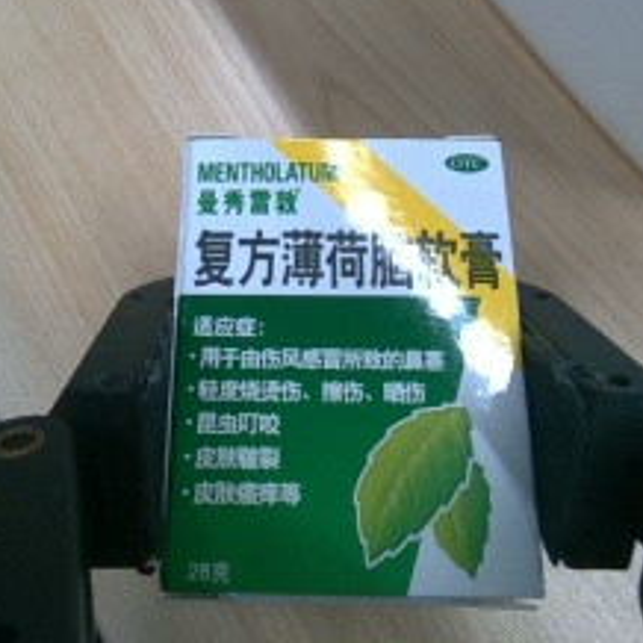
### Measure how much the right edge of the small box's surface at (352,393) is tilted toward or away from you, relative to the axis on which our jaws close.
2° toward me

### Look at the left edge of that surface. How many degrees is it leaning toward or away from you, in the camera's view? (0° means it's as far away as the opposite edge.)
5° toward me

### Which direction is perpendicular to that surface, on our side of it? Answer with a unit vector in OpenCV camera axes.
x=0.05, y=-0.20, z=-0.98

